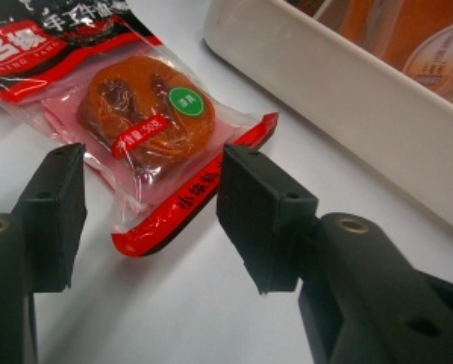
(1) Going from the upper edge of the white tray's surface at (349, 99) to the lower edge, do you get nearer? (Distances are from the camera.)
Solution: No
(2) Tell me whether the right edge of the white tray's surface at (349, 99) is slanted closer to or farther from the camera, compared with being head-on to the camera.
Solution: Closer
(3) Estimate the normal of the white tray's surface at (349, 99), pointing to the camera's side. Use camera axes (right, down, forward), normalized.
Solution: x=-0.54, y=0.60, z=-0.58
